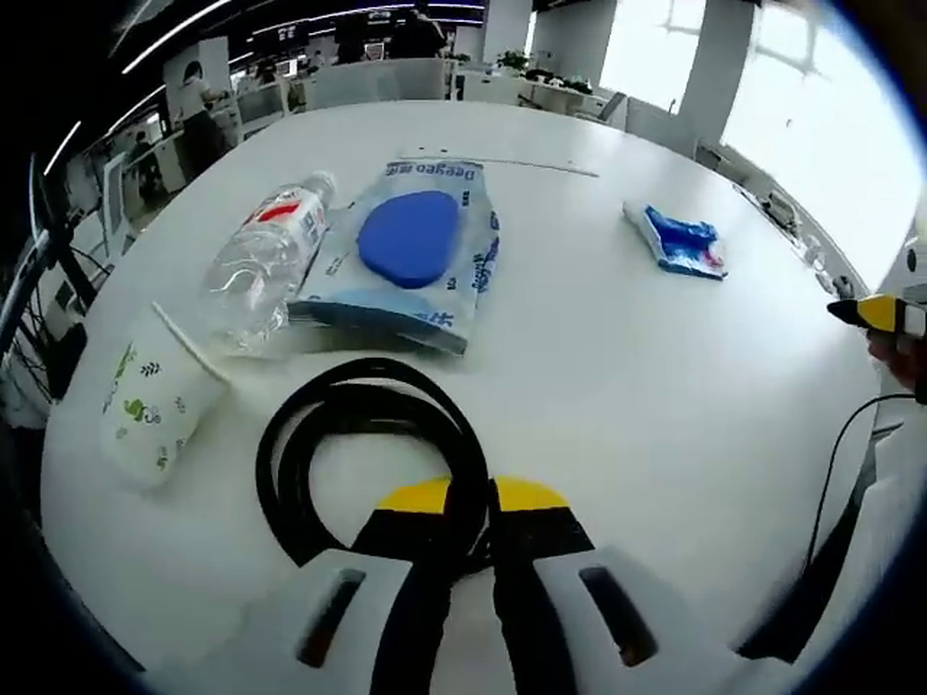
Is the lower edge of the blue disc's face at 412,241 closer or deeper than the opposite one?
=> closer
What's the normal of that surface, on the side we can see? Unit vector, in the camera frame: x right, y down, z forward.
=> [0.12, -0.49, -0.87]
